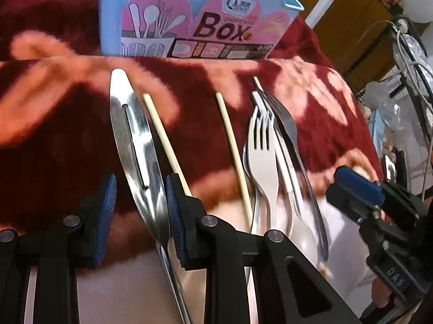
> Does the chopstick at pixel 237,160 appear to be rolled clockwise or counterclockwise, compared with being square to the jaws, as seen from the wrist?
counterclockwise
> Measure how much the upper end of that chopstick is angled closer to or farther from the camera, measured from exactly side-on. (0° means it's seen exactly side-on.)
farther from the camera by 11°
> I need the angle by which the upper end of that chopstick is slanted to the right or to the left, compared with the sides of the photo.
to the left by 14°
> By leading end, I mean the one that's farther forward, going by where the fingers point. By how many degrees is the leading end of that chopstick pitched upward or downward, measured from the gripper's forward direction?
upward by 50°
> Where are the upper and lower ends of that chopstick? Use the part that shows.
217,92 and 251,230
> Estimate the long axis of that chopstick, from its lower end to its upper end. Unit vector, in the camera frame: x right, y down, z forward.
[-0.23, -0.95, 0.19]
